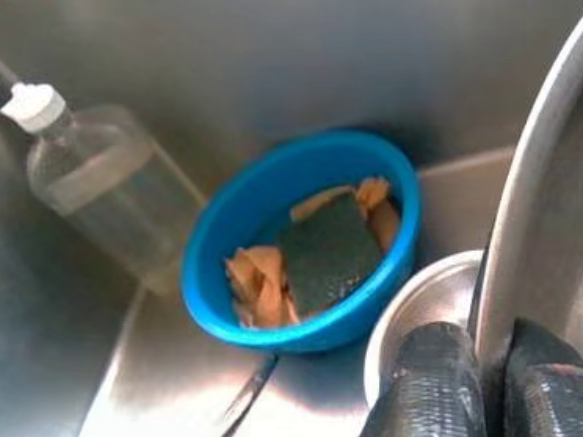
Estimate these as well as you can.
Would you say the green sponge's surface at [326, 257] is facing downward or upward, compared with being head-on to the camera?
up

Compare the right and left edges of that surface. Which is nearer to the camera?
right

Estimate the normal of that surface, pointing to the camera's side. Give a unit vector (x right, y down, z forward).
x=-0.50, y=-0.61, z=-0.61

